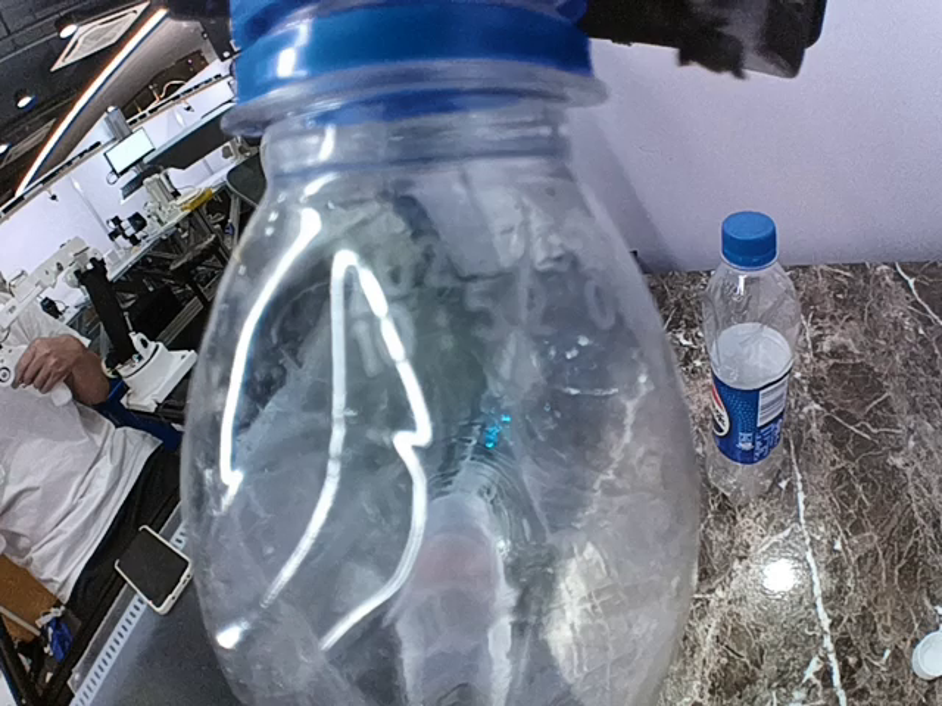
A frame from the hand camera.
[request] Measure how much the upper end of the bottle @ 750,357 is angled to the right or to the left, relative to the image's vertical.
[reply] 0°
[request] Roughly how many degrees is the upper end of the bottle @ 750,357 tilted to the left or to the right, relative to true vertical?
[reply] 0°
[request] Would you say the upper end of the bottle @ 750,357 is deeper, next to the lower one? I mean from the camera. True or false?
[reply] False
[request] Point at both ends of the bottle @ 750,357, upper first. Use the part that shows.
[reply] 744,212 and 742,501
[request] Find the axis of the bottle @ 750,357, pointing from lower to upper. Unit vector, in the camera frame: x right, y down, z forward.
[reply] [-0.31, -0.80, -0.51]
